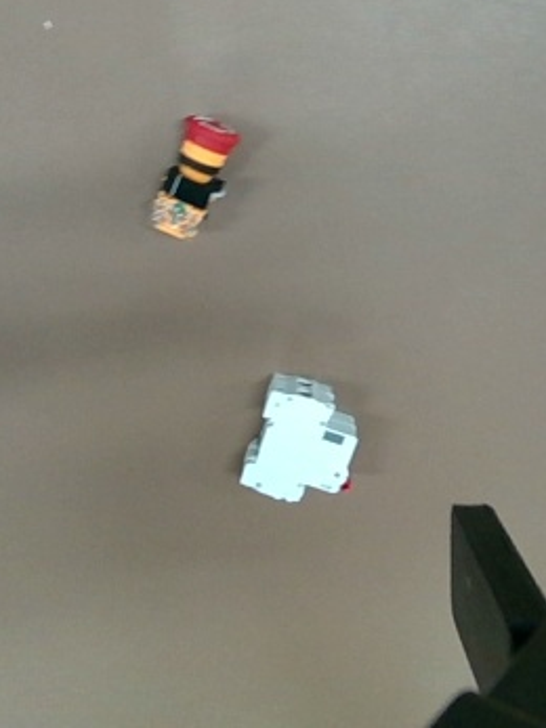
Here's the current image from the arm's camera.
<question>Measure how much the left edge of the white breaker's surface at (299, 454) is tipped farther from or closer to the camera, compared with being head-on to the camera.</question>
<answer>1° farther</answer>
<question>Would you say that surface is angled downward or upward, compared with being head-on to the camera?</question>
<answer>down</answer>
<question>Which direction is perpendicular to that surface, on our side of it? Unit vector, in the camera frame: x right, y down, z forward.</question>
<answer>x=-0.04, y=0.33, z=-0.94</answer>
